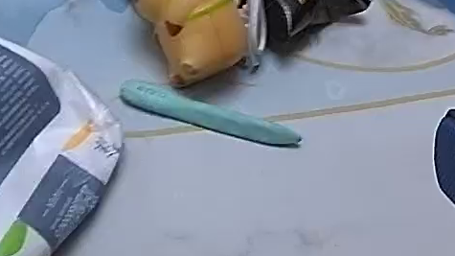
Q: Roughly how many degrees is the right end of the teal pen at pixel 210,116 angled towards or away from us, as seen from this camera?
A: towards by 5°
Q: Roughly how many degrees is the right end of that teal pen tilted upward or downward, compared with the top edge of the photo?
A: down by 16°
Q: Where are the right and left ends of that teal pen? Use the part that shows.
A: 300,141 and 119,88
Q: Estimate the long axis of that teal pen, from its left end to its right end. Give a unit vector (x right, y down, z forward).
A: (0.96, 0.28, -0.06)
